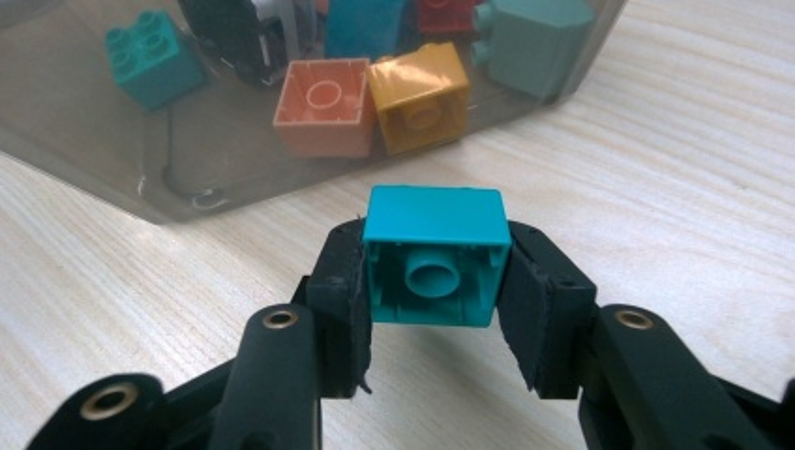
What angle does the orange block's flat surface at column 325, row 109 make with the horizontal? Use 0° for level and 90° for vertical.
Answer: 85 deg
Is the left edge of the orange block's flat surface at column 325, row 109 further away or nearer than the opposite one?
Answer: nearer
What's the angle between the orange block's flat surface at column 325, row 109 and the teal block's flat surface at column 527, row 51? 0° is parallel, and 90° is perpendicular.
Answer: 2 deg
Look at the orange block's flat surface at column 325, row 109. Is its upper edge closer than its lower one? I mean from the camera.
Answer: yes
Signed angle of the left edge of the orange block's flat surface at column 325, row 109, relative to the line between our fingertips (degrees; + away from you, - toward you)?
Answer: -18
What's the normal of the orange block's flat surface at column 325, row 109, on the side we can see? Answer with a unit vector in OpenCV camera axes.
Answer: [0.31, 0.88, -0.37]
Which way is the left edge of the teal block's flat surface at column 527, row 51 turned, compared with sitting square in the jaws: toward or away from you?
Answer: toward me
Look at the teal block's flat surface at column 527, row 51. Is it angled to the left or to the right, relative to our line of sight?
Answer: to the right
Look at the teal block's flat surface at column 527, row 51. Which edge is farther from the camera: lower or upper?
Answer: the lower edge
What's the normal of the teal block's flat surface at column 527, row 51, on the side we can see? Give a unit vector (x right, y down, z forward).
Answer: [0.32, 0.86, -0.39]
